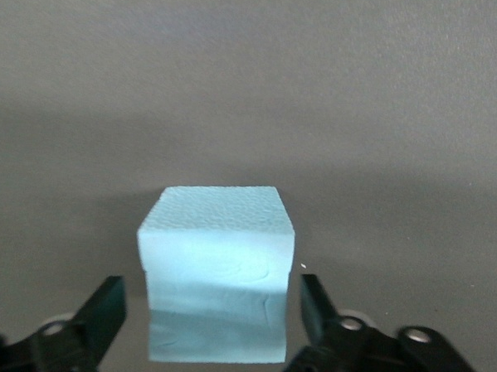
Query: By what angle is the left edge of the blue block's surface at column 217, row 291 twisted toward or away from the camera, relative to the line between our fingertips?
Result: 1 degree away from the camera
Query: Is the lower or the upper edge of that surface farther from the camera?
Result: the lower edge
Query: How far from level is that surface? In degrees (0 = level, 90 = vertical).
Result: 1 degree
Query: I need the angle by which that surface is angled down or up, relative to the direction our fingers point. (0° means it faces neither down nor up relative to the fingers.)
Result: 9 degrees down
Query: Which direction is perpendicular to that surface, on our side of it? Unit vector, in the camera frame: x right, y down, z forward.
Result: (0.04, 0.26, -0.96)
